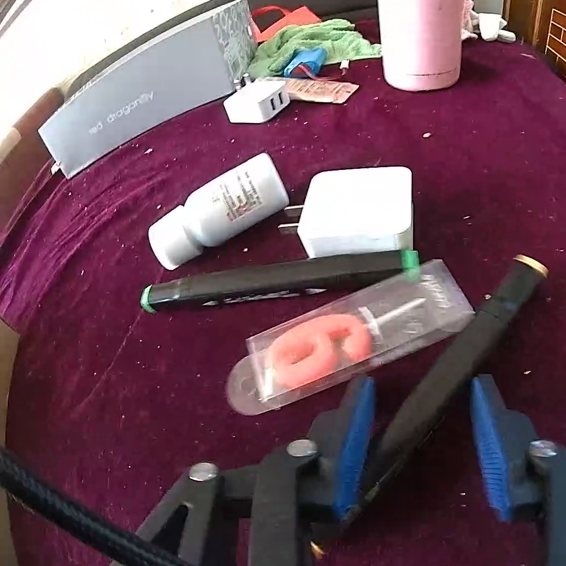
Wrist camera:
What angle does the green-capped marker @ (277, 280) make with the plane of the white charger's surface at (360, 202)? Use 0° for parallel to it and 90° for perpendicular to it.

2 deg.

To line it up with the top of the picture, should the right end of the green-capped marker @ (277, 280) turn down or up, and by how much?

Turn it down by 8 deg.

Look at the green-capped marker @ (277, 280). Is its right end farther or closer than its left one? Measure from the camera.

Closer.

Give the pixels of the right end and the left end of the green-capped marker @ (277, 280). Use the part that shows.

(418, 263) and (139, 302)

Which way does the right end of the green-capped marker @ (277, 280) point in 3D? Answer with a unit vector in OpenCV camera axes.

(0.94, -0.12, -0.32)

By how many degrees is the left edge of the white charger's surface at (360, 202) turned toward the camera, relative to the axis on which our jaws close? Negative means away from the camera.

-1

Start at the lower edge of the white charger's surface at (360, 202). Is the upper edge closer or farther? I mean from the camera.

Farther.

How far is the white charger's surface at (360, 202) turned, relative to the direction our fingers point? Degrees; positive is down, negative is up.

-41

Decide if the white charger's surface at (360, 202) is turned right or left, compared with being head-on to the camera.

Left.

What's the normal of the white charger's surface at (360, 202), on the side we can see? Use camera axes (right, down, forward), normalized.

(-0.37, -0.49, -0.79)

